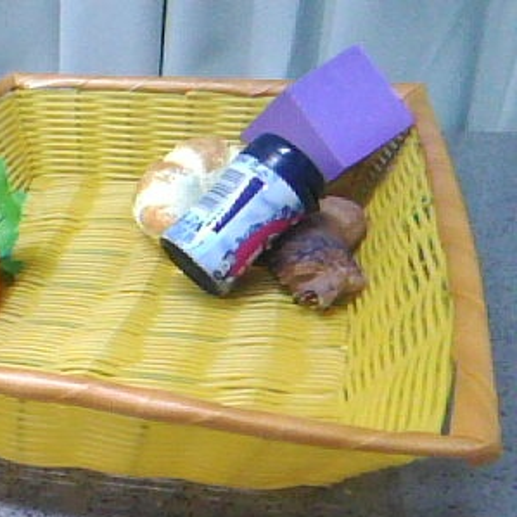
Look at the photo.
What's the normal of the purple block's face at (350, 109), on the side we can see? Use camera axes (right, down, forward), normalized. (0.37, -0.31, -0.88)
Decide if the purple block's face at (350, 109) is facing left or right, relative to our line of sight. Right
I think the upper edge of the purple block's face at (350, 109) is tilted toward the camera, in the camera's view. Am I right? No
